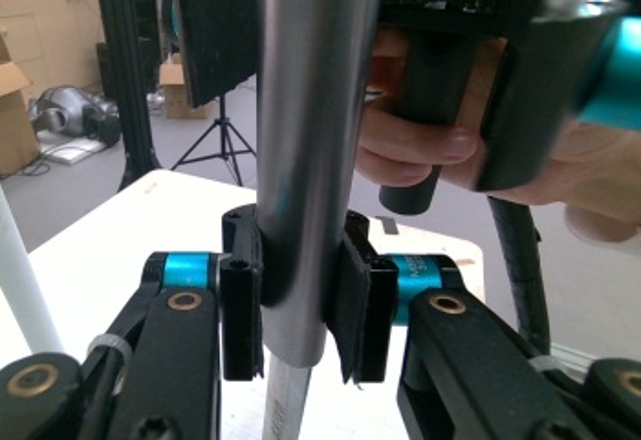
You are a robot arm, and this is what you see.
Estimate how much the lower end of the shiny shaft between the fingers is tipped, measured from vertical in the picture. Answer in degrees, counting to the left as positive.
6
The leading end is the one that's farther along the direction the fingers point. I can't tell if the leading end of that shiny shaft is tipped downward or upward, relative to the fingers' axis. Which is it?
downward
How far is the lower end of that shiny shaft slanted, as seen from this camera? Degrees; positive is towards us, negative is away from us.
-38
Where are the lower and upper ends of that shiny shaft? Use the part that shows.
(285, 366) and (323, 0)
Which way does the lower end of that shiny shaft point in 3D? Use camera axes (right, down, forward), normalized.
x=-0.11, y=0.82, z=0.57
